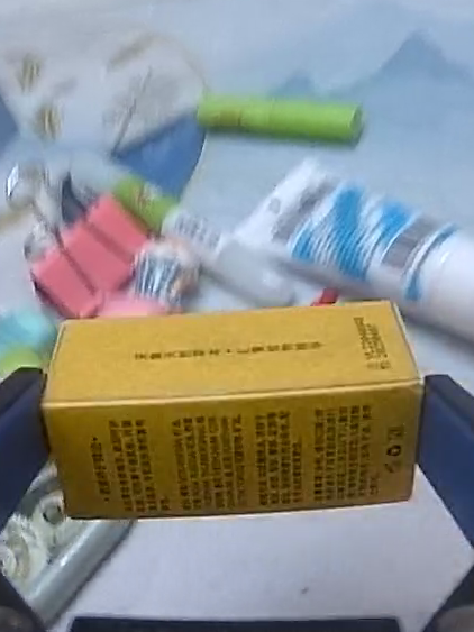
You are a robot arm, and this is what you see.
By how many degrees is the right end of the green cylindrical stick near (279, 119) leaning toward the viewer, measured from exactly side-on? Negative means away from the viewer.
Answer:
24
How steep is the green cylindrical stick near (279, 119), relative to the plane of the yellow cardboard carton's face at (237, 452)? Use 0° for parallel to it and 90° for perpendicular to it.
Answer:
29 deg.
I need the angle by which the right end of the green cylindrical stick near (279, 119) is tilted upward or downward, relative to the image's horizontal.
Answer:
5 deg down.
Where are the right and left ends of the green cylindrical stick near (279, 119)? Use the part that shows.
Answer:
(363, 127) and (194, 112)
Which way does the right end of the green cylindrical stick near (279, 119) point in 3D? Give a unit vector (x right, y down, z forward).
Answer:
(0.89, 0.18, -0.42)
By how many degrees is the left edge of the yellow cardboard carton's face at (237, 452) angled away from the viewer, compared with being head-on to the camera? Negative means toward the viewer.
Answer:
-2
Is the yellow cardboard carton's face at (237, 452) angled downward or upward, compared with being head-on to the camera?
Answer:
Down.
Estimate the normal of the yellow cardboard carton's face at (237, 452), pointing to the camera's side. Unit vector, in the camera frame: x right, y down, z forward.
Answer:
(0.03, 0.43, -0.90)
